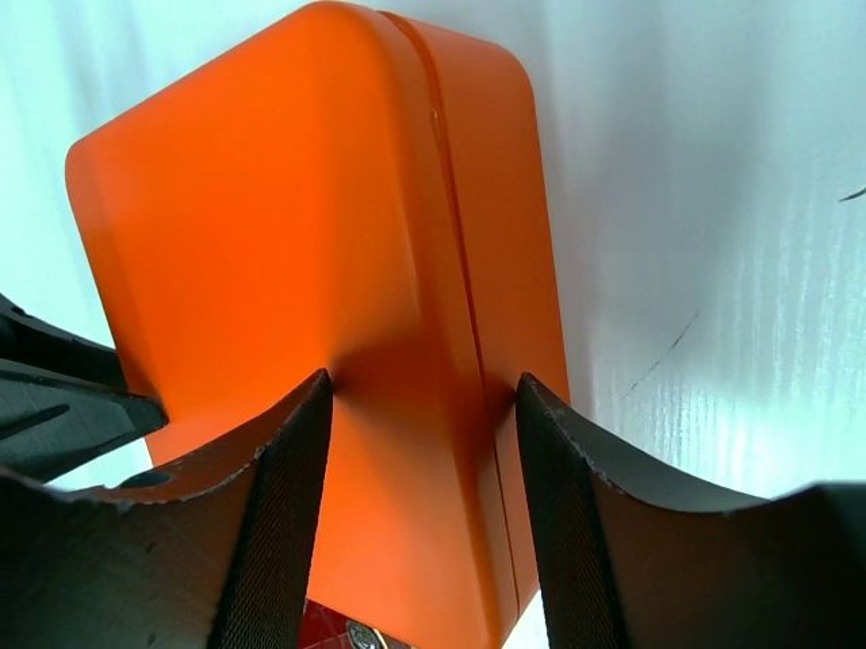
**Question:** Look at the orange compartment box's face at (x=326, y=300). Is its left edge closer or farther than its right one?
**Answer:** farther

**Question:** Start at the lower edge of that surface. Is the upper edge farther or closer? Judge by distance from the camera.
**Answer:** closer

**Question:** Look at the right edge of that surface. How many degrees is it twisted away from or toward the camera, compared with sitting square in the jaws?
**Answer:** toward the camera by 34 degrees

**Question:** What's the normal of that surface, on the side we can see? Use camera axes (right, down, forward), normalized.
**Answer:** (-0.56, 0.29, -0.77)

